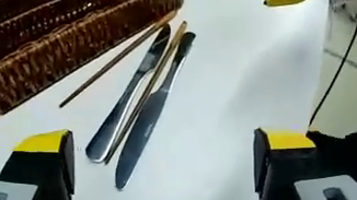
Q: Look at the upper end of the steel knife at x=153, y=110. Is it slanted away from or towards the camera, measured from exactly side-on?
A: away
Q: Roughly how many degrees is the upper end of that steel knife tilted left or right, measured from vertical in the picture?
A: right by 27 deg
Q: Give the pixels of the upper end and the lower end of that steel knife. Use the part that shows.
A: x=192, y=32 and x=112, y=186
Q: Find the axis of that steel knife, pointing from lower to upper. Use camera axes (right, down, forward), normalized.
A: [0.30, -0.71, 0.63]
